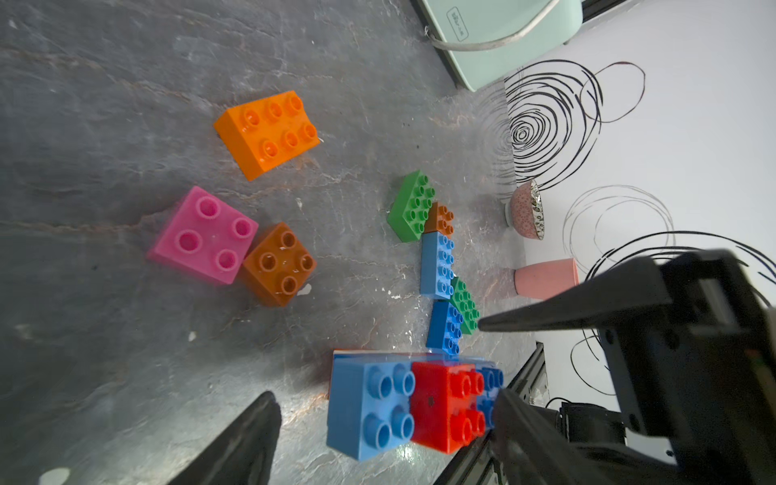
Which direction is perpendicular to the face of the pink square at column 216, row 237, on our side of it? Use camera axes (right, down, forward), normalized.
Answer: (0.78, -0.14, -0.61)
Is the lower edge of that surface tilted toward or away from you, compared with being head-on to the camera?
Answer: toward me
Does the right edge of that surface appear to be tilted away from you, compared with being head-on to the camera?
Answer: yep
